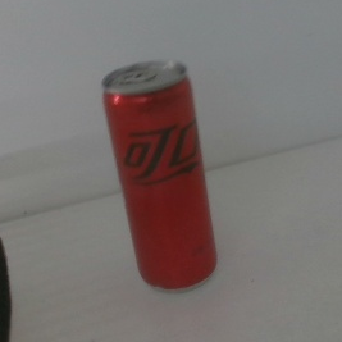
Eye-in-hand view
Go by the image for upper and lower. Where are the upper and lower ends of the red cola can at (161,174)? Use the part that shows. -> (145,62) and (178,290)
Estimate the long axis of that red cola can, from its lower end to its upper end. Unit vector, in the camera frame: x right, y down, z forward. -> (-0.12, -0.87, -0.49)
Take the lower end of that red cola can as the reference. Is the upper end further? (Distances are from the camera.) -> no
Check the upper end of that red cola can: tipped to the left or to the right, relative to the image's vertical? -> left
